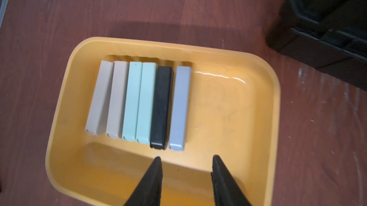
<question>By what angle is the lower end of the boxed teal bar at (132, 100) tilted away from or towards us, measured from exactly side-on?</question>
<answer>0°</answer>
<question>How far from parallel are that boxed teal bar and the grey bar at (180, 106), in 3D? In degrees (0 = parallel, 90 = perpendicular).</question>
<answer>1°</answer>
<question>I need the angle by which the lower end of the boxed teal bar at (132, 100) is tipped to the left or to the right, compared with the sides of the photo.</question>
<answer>6° left</answer>
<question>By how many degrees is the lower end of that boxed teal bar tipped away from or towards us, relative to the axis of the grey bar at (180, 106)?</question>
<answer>1° towards</answer>
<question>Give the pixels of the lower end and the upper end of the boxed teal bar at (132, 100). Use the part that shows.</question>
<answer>(128, 141) and (137, 61)</answer>
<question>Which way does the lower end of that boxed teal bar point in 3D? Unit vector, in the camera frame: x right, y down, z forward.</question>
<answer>[-0.08, 1.00, 0.00]</answer>
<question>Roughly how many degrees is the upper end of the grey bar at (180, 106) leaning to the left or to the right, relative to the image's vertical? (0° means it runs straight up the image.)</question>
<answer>5° right</answer>
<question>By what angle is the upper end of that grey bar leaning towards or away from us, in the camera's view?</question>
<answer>2° towards</answer>
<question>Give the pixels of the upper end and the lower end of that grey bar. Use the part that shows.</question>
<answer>(183, 66) and (176, 150)</answer>
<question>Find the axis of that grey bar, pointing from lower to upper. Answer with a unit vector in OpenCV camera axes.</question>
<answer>[0.10, -1.00, -0.01]</answer>
